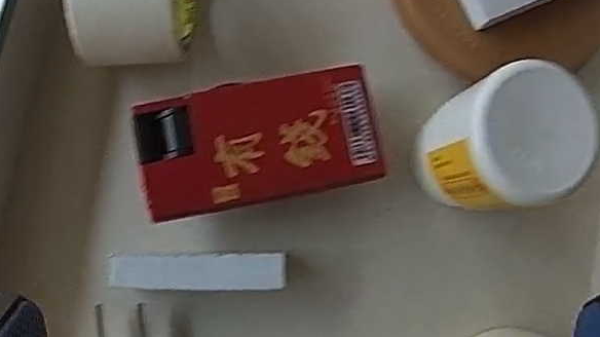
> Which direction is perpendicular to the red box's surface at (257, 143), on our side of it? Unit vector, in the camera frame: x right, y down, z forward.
[0.10, -0.11, -0.99]
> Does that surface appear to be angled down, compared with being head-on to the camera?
No.
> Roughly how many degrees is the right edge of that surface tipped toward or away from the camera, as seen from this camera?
Away by 2°.
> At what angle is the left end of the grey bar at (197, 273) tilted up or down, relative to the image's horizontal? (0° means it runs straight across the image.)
Down by 1°.
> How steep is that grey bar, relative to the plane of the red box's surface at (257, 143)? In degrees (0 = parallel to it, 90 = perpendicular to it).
5°.
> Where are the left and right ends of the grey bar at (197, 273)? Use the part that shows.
(108, 273) and (286, 270)
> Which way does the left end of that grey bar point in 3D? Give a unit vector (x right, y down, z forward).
[-1.00, 0.04, -0.03]
